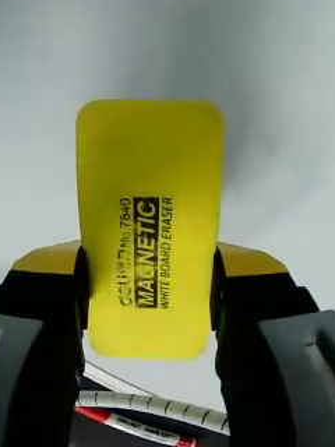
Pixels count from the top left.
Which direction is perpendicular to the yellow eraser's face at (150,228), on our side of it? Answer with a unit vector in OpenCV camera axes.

(0.04, 0.32, -0.95)

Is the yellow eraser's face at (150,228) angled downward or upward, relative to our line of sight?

down

